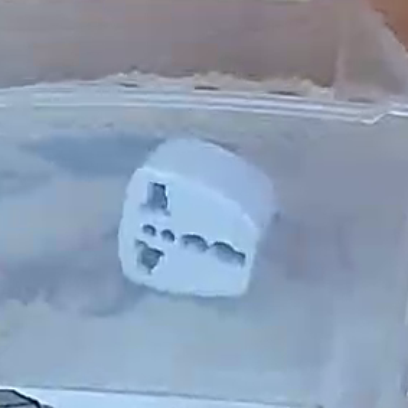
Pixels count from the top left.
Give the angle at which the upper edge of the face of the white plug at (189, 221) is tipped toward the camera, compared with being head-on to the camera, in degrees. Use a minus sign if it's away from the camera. 27
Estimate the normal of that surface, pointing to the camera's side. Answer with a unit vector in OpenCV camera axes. x=-0.07, y=0.43, z=-0.90
